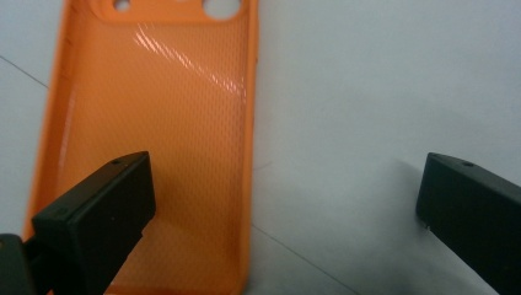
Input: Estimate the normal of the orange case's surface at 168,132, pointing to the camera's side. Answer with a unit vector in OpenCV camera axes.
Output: (-0.03, -0.20, -0.98)
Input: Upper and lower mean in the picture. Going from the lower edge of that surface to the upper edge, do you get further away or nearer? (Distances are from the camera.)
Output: Further away
